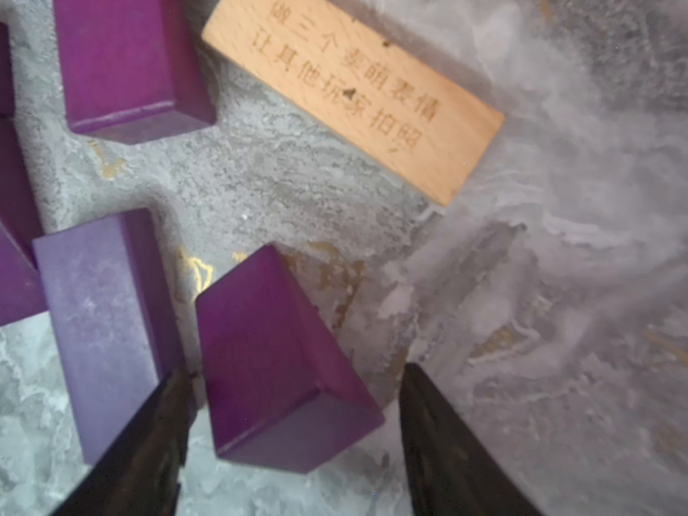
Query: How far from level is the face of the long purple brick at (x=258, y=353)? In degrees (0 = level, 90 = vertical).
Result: 43°
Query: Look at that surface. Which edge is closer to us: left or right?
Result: right
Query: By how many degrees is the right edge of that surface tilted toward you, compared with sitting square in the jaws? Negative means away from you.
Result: 30
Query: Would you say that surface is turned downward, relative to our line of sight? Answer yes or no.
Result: no
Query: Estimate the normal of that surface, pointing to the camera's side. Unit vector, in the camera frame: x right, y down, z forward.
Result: x=-0.40, y=-0.38, z=-0.84
